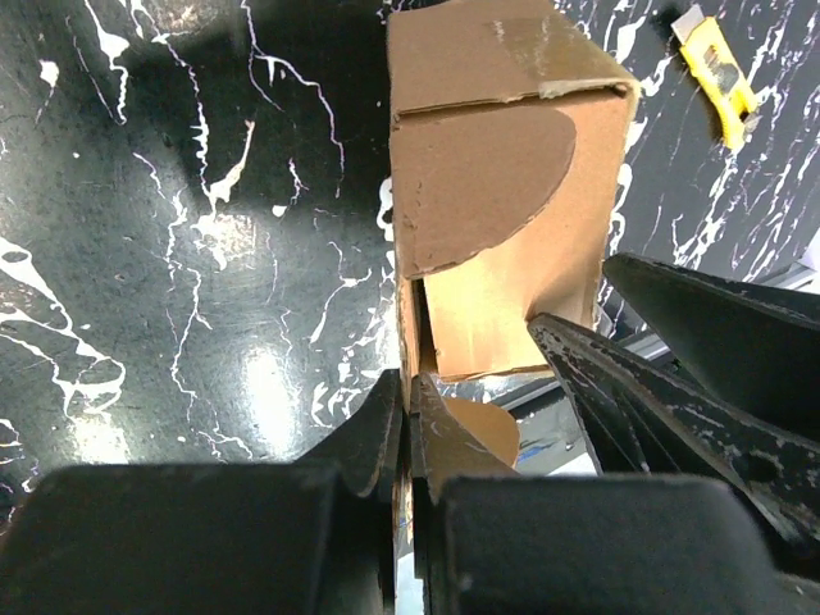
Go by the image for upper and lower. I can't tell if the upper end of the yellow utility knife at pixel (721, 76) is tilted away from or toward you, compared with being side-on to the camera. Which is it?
toward
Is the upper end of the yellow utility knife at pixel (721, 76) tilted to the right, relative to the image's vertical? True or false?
false
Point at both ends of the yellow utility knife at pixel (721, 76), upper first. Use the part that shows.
(686, 11) and (754, 140)
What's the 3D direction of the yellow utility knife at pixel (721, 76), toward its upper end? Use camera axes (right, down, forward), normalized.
[-0.71, -0.22, -0.67]
